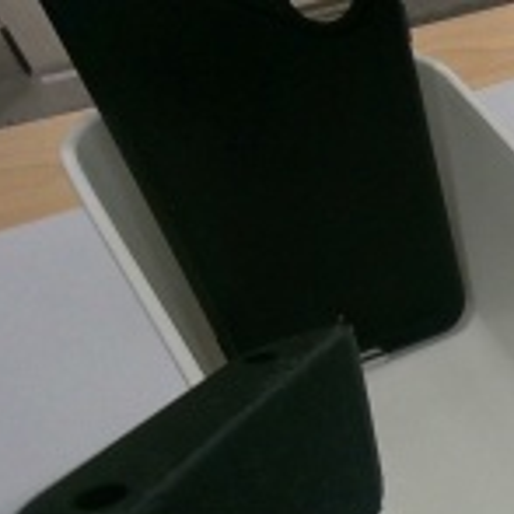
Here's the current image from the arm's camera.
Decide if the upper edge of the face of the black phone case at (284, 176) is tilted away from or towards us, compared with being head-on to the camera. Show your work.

Normal (right, down, forward): [0.20, 0.42, -0.89]
Result: towards

